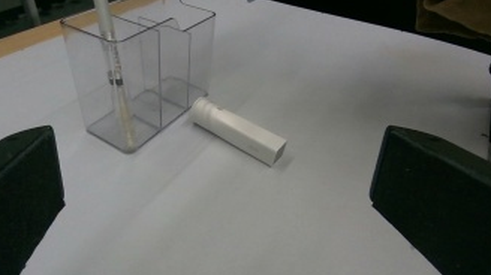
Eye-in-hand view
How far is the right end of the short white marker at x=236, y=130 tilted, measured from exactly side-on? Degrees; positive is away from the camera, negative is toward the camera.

-20

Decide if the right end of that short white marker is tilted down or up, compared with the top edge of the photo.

Down.

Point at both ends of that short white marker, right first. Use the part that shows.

x=281, y=155 and x=191, y=106

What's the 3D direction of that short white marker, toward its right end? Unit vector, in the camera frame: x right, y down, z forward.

[0.83, 0.46, -0.31]

